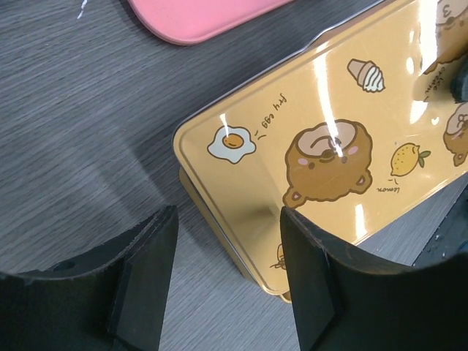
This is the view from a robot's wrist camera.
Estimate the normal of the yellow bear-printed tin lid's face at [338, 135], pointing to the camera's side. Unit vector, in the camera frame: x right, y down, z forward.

(0.21, 0.28, -0.94)

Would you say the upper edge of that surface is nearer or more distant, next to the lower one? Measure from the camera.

nearer

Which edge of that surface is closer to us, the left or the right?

left

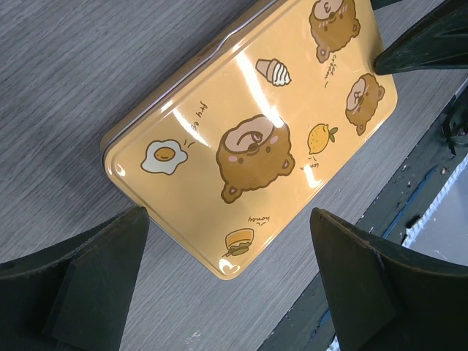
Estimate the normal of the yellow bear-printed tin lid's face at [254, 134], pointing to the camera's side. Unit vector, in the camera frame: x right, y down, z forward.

(0.45, 0.26, -0.85)

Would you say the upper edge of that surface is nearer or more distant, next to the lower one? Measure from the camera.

nearer

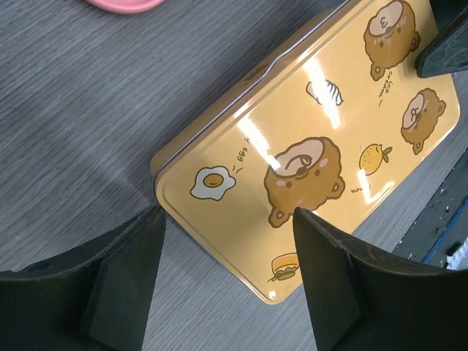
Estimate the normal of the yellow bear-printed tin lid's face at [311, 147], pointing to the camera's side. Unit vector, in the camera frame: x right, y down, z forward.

(0.34, 0.26, -0.90)

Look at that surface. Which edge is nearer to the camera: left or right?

left

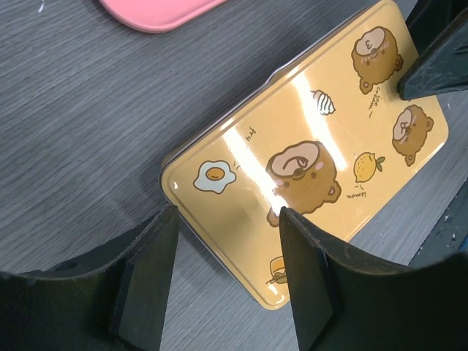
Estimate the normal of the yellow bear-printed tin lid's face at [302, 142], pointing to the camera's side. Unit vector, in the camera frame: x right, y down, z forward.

(0.34, 0.14, -0.93)

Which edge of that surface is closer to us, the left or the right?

left

